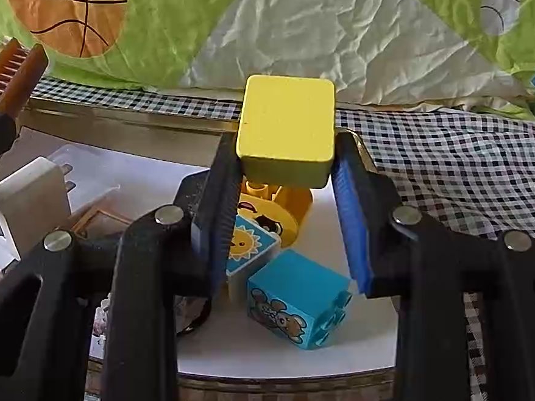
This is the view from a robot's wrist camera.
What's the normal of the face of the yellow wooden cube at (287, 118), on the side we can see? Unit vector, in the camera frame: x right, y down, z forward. x=-0.06, y=-0.21, z=-0.97
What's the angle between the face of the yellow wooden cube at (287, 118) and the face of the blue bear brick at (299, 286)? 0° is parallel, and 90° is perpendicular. 39 degrees
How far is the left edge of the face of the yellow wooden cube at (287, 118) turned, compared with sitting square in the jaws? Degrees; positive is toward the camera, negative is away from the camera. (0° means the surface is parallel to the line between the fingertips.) -2
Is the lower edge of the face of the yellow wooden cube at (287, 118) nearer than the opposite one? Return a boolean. true
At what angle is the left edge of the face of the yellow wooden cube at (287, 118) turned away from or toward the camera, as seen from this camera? 1 degree away
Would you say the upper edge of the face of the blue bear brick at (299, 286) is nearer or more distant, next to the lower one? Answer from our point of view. more distant
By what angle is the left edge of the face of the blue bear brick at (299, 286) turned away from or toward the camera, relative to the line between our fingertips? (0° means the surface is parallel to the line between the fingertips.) 4 degrees toward
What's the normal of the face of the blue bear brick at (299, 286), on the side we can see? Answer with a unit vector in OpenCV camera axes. x=0.05, y=-0.78, z=-0.63
